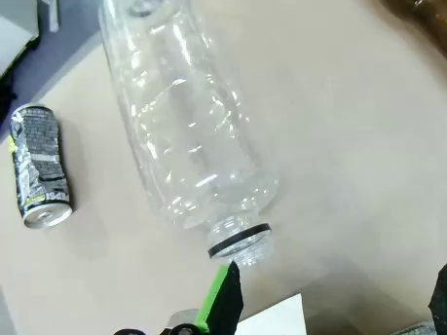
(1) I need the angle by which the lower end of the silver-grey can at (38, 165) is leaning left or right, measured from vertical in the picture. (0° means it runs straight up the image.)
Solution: 6 deg right
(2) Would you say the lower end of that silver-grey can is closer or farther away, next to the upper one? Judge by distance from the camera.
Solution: closer
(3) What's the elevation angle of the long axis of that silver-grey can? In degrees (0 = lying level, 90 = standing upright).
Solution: 3 deg
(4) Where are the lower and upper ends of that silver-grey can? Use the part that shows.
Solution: (46, 227) and (34, 103)
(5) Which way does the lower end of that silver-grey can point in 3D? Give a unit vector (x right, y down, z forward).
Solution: x=0.31, y=0.89, z=-0.34
